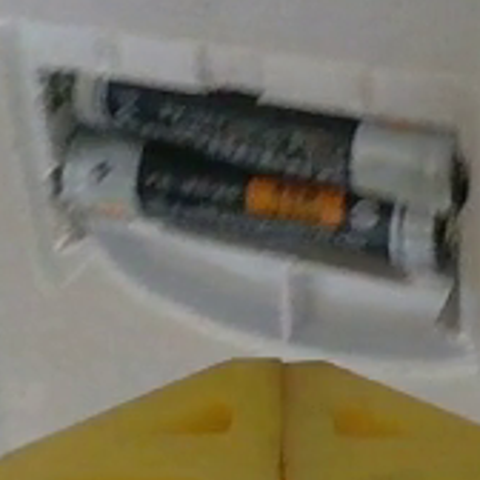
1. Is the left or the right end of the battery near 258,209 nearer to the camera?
Right
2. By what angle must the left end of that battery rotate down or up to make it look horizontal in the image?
Turn it down by 13°
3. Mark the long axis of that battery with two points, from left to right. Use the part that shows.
62,165 and 455,254
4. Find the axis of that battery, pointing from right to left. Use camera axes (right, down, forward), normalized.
(-0.91, -0.22, 0.37)
